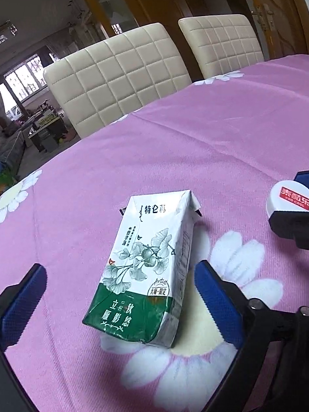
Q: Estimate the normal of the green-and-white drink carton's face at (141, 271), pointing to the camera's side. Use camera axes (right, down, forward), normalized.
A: [-0.33, -0.63, -0.70]
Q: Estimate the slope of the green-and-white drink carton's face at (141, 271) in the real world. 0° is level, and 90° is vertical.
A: 3 deg
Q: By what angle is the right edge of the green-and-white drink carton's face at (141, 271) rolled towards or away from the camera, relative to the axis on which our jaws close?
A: towards the camera by 27 deg
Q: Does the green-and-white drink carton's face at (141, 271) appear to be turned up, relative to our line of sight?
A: yes
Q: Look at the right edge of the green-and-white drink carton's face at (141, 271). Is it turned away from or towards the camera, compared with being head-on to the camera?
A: towards the camera
